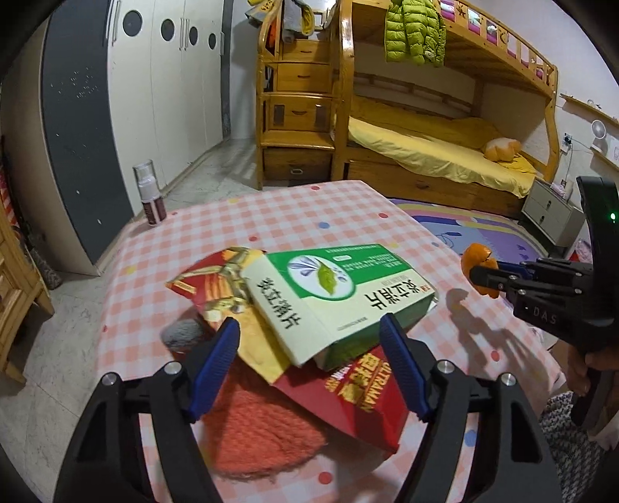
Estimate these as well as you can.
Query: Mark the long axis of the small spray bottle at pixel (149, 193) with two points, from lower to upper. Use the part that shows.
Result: (158, 223) and (142, 161)
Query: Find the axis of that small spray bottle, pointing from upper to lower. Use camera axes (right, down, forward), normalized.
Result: [0.04, 0.85, 0.52]
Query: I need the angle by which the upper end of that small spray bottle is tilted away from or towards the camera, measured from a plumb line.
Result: 9° away
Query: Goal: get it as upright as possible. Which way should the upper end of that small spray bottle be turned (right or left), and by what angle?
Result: Turn it 1° left
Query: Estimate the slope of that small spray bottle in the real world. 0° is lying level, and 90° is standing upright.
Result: 81°
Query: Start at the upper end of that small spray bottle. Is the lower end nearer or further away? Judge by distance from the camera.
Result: Further away
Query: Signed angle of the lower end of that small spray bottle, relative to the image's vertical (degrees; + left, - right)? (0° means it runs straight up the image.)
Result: -14
